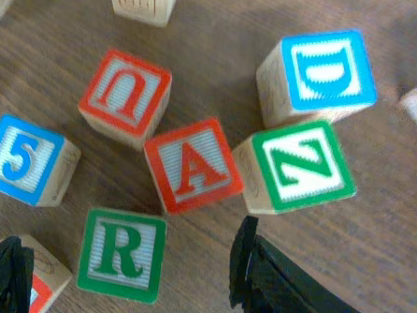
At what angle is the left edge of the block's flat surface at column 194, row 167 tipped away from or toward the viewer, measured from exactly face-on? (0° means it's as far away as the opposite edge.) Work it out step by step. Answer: Normal (right, down, forward): x=0.19, y=-0.14, z=-0.97
Result: 8 degrees toward the viewer
